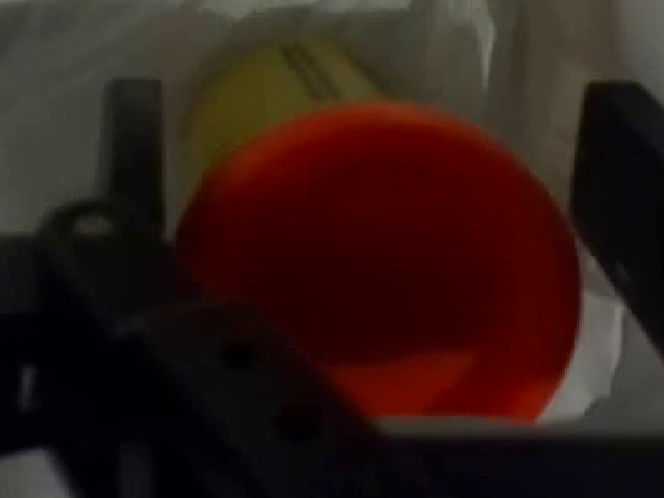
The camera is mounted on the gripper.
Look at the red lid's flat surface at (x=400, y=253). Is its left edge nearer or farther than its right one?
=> nearer
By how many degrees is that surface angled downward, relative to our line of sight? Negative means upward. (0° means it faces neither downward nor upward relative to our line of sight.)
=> 26
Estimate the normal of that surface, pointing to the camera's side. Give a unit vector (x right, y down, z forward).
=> [0.20, 0.43, -0.88]
